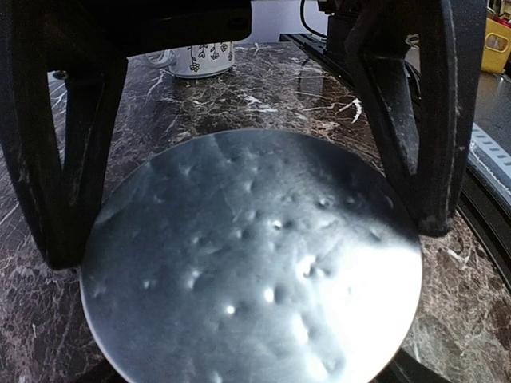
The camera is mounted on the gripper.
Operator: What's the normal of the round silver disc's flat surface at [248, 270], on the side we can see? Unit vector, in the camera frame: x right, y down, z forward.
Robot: [-0.03, -0.68, -0.73]
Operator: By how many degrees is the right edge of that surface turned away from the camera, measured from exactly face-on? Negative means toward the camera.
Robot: -3
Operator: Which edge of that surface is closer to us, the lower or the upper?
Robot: the lower edge
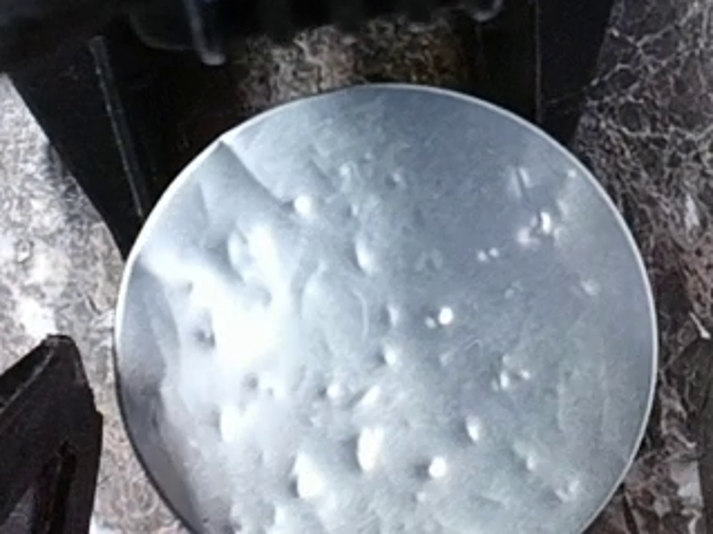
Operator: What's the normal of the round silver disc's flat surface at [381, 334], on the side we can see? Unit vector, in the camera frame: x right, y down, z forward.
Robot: [0.03, -0.10, -0.99]
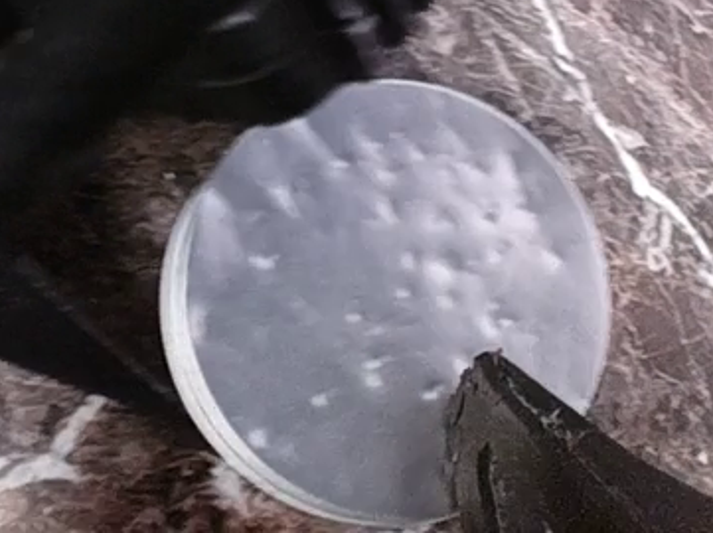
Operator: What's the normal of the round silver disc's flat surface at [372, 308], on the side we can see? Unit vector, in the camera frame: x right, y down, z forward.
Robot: [0.24, -0.27, -0.93]
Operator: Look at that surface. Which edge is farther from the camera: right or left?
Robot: the right edge
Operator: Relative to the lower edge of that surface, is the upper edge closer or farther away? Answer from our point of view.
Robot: farther away
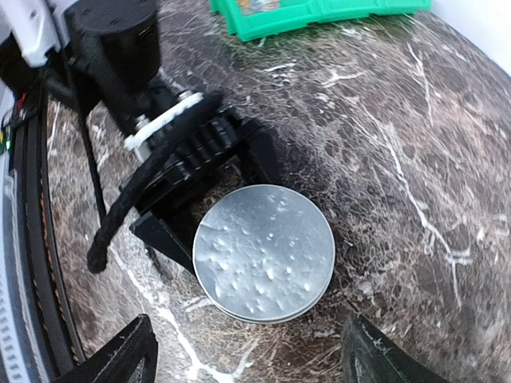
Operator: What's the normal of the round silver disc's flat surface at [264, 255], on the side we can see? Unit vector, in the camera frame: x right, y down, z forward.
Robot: [-0.09, -0.48, -0.87]
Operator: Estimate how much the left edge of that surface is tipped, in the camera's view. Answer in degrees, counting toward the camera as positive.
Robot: -3
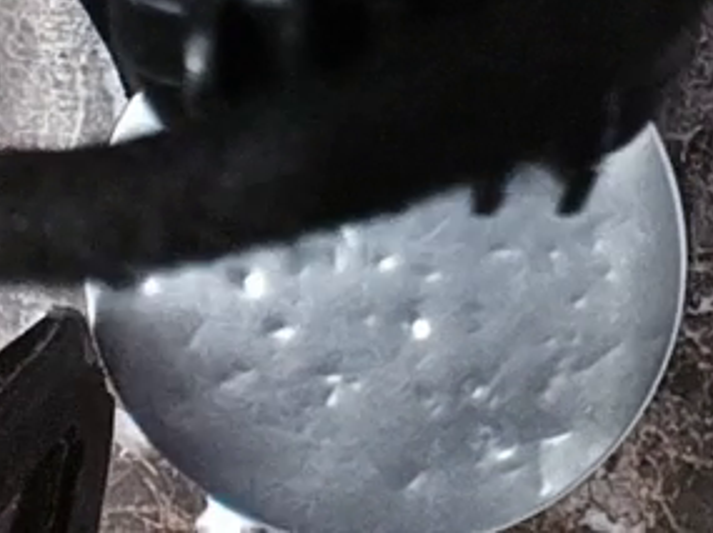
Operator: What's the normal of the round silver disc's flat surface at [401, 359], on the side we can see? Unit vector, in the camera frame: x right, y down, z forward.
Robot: [0.00, 0.14, -0.99]
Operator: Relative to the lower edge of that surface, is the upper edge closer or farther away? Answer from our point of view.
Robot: closer
